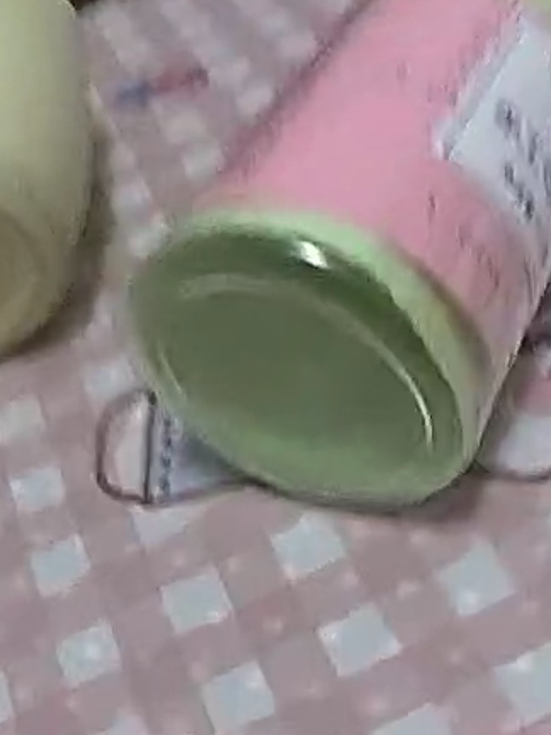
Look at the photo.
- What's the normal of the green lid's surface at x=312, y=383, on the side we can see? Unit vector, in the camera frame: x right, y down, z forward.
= (-0.41, 0.67, -0.62)
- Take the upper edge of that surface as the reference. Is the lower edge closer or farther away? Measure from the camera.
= farther away
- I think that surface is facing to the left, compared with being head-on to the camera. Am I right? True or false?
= true
